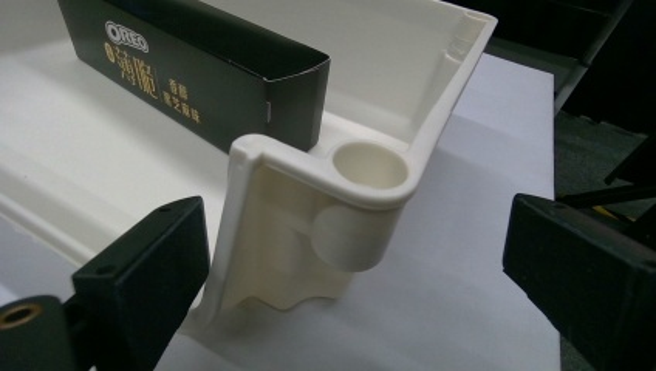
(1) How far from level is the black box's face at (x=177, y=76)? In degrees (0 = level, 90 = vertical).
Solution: 89 deg
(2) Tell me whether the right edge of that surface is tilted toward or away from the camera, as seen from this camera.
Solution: toward
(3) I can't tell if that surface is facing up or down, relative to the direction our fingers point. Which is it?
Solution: down
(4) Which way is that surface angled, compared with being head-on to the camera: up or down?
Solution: down
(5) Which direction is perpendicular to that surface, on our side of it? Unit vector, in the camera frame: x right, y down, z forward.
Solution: [-0.57, 0.48, -0.67]
